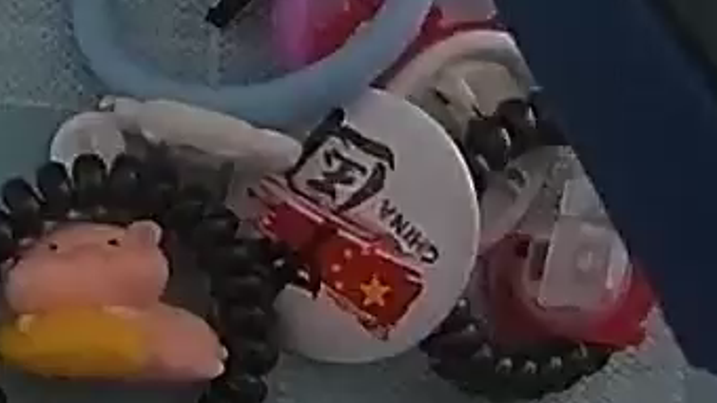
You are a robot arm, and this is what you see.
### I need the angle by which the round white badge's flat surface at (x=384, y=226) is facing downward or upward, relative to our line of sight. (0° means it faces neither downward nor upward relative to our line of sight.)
Down by 13°

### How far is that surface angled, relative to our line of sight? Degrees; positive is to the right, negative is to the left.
-10

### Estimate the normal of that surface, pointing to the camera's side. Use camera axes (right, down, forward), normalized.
[-0.19, 0.20, -0.96]

